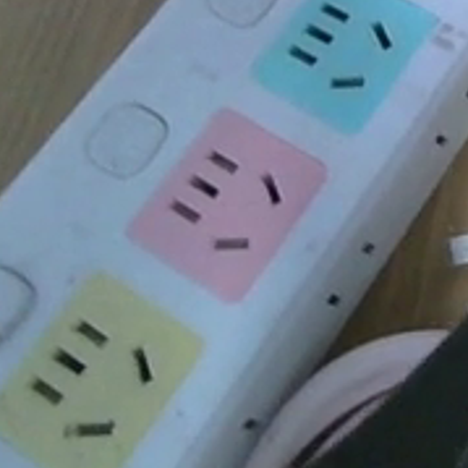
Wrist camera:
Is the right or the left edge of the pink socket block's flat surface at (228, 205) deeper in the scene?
left
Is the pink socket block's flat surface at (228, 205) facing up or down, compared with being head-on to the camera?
up
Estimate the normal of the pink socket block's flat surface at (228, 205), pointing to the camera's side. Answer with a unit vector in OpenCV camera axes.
x=-0.43, y=-0.22, z=-0.88
